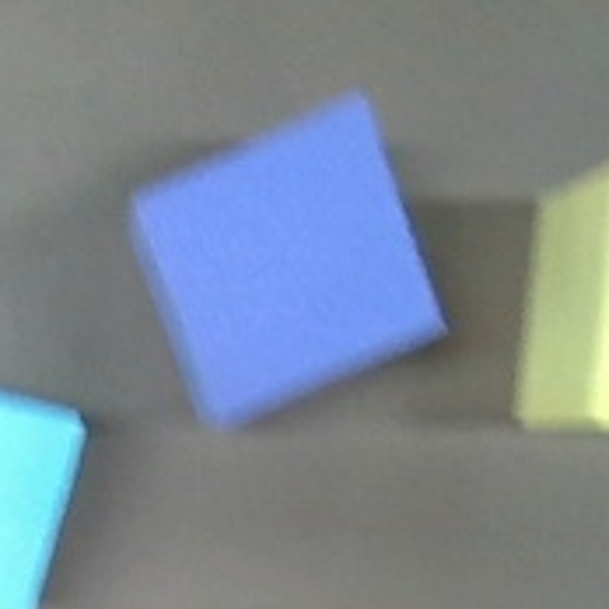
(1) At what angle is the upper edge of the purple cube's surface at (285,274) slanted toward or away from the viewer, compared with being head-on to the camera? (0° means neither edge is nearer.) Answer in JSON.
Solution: {"direction": "away", "degrees": 5}
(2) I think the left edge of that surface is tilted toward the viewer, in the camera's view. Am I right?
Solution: Yes.
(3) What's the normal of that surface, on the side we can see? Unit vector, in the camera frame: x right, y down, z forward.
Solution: [0.17, -0.06, -0.98]
